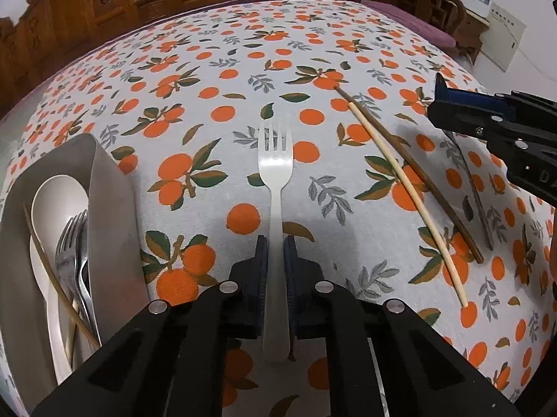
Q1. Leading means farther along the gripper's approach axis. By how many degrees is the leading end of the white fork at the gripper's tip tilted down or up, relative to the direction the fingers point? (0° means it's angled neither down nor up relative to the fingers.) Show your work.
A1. Ends: upper (275,120); lower (276,361)
Axis, lower to upper (right, down, forward): (-0.01, -0.89, 0.45)
Fingers: (-0.02, -0.36, 0.93)
Result: 42 deg up.

